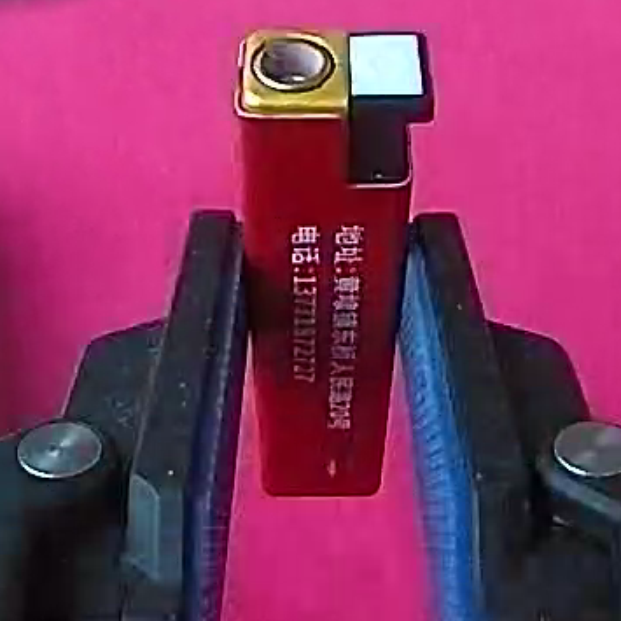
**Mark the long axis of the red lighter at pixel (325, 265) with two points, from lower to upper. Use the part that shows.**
(318, 500) and (331, 29)

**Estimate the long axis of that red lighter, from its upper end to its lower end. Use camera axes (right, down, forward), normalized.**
(-0.01, 0.71, 0.71)

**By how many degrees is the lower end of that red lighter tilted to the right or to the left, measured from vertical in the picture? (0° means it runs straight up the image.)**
2° to the left.

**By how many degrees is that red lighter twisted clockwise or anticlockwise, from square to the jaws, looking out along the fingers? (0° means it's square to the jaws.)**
0°.

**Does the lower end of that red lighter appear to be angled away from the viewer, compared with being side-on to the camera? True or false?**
True.

